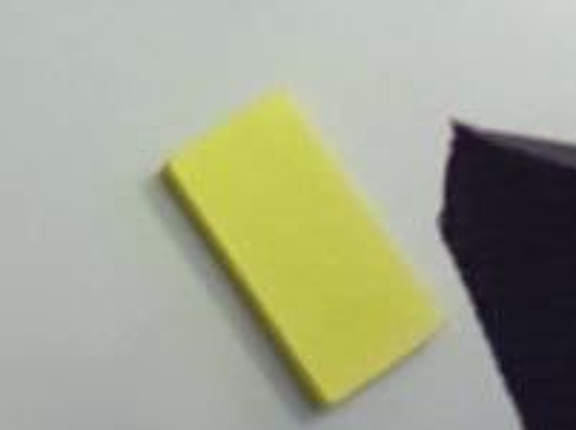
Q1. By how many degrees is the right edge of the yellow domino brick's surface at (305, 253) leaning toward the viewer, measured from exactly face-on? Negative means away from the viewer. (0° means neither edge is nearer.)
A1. -10

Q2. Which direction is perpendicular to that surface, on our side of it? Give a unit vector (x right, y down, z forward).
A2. (0.16, -0.17, -0.97)

